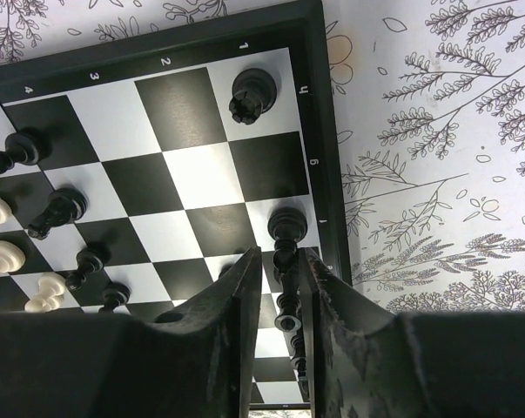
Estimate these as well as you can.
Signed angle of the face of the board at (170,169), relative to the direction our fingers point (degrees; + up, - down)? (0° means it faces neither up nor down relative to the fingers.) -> 16
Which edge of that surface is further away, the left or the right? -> left
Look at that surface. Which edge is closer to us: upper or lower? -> upper
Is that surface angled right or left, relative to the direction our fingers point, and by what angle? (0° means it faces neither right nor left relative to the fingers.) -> left by 5 degrees
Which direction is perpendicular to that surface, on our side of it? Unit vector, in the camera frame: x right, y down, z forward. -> [-0.12, 0.54, -0.83]
